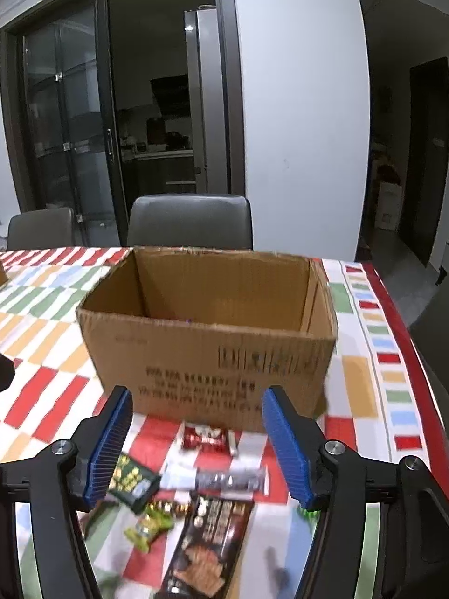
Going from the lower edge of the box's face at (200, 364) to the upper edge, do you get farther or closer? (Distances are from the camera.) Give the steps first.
Normal (right, down, forward): x=-0.16, y=0.55, z=-0.82
Result: closer

